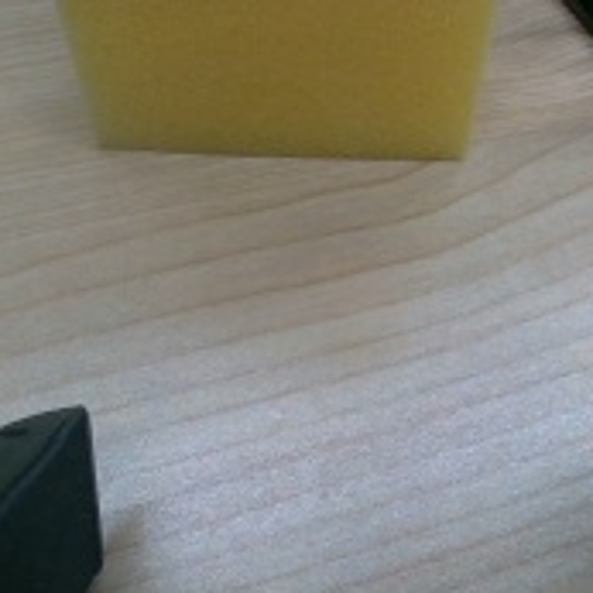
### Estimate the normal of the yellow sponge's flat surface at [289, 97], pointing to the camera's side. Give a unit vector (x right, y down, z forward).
(-0.05, 0.79, -0.62)

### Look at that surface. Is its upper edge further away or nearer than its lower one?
nearer

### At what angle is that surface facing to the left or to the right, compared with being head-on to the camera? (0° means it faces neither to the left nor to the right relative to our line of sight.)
left by 4 degrees

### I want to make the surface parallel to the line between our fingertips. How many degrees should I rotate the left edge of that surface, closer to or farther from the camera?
turn it closer to the camera by 2 degrees

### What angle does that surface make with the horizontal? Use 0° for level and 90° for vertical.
88 degrees

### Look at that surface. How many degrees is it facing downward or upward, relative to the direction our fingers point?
down by 43 degrees

